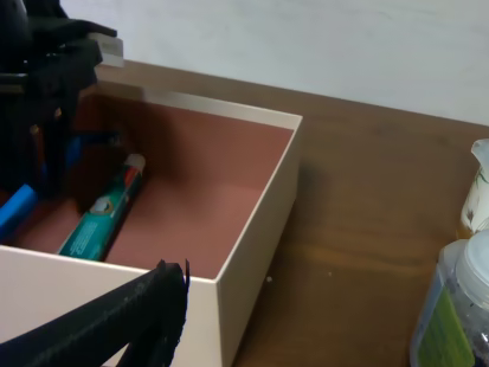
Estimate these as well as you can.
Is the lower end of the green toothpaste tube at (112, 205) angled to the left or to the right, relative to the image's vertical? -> to the left
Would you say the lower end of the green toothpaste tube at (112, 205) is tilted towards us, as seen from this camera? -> yes
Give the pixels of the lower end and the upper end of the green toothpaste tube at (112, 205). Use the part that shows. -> (78, 259) and (141, 155)
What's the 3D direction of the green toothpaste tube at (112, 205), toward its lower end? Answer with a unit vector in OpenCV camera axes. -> (-0.14, 0.66, -0.74)
